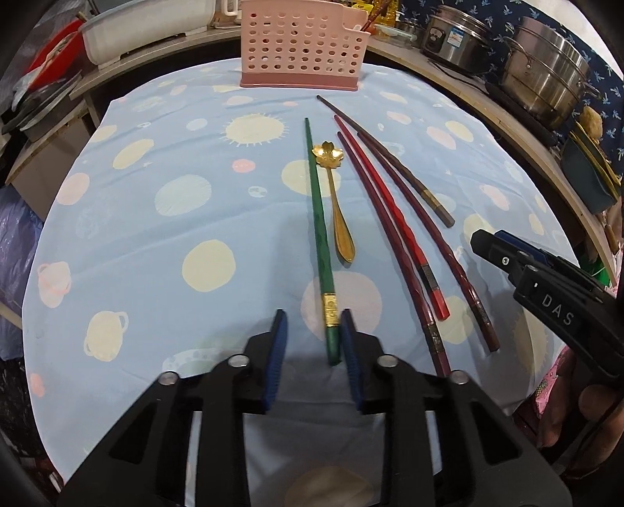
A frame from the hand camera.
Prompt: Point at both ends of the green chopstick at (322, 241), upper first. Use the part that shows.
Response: (306, 117) and (335, 365)

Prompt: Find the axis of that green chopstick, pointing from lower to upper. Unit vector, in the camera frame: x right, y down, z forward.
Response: x=-0.08, y=-0.86, z=0.51

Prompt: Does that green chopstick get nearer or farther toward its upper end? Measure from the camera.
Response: farther

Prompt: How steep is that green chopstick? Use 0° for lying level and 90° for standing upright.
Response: 1°

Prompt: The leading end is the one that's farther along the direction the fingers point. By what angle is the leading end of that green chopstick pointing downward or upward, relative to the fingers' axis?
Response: upward by 44°

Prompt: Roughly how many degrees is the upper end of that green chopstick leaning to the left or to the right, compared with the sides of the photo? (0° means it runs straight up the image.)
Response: to the left by 7°

